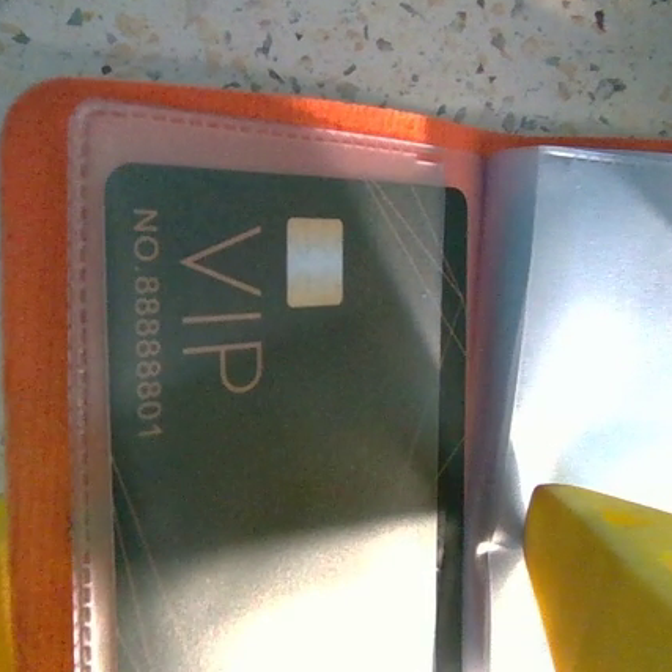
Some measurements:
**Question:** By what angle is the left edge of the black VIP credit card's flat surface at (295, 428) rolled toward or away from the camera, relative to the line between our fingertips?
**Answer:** 29° toward

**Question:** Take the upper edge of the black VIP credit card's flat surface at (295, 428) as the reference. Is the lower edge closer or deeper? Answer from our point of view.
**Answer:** Deeper

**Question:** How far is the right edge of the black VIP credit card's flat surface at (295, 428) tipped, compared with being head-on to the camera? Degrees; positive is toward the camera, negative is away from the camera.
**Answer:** -29

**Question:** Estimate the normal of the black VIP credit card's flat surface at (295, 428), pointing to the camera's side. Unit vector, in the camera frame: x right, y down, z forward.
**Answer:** [0.53, 0.12, -0.84]

